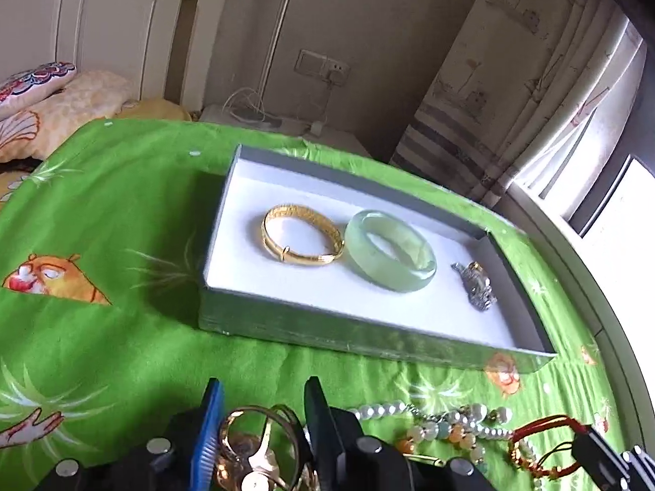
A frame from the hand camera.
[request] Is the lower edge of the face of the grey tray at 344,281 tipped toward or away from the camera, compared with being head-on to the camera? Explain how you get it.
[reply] Normal (right, down, forward): x=0.37, y=-0.73, z=-0.58
Result: Toward the camera
